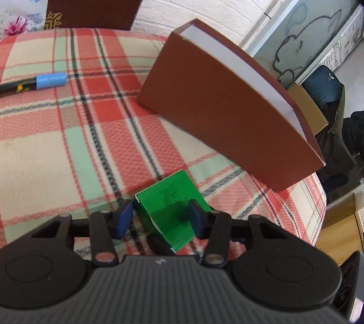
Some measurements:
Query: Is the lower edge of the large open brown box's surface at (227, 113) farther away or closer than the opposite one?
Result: farther away
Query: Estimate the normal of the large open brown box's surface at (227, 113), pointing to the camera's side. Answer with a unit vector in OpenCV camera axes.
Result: (-0.25, 0.76, -0.60)
